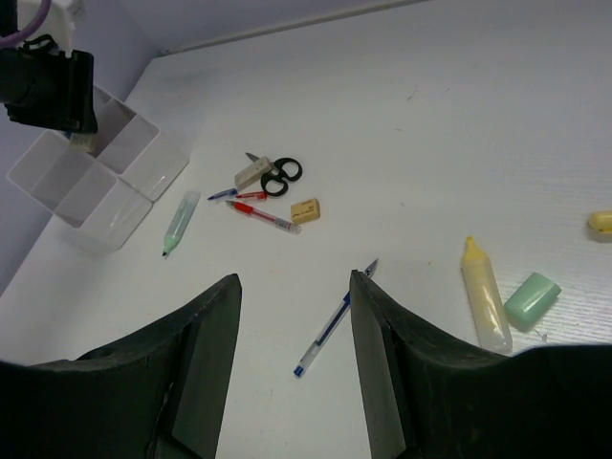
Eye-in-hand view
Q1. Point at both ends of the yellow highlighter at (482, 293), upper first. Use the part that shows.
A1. (467, 237) and (499, 354)

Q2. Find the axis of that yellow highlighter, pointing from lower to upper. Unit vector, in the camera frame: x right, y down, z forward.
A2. [-0.03, -0.86, 0.51]

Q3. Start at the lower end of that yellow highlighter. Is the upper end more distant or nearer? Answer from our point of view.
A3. more distant

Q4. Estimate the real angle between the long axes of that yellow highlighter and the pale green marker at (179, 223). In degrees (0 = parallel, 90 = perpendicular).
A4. 20 degrees

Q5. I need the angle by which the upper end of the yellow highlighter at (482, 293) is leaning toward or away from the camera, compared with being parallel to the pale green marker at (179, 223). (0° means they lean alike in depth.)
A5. 0 degrees

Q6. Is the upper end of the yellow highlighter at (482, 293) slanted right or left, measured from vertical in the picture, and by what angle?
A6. 15 degrees left

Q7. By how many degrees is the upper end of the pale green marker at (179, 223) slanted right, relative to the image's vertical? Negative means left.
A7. 25

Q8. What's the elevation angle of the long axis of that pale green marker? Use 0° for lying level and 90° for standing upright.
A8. 0 degrees

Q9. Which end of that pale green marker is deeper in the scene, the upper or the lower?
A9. upper

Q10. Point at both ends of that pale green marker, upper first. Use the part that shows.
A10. (194, 190) and (163, 256)

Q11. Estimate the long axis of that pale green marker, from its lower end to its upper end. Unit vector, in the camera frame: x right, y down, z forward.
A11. [0.29, -0.88, 0.37]

